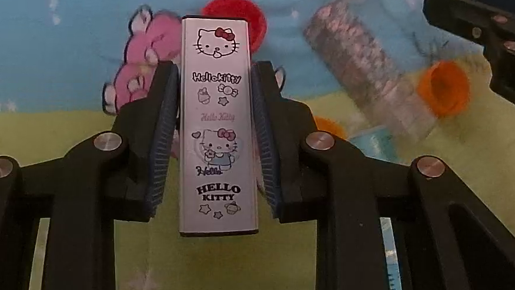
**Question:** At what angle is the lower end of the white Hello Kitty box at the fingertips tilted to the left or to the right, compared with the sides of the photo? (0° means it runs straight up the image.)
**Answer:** 2 deg right

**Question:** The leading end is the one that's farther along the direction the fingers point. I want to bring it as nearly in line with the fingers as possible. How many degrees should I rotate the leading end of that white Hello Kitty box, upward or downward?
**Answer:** turn it 43 deg down

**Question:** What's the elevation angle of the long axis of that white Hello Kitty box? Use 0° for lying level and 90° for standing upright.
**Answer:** 6 deg

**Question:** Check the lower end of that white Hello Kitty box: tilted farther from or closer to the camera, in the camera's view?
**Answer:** closer

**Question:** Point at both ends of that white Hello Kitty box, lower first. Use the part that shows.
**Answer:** (221, 235) and (215, 16)

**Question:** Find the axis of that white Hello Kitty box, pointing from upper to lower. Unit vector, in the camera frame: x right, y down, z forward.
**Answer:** (0.06, 0.99, -0.08)

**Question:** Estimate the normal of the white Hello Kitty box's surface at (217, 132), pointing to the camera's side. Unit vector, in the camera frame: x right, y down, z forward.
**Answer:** (0.24, -0.10, -0.97)

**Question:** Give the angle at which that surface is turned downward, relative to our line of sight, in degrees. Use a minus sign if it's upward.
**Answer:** -8

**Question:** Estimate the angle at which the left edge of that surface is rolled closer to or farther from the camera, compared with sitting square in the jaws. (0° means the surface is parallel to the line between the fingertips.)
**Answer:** 7 deg closer

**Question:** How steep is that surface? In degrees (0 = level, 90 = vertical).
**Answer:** 6 deg

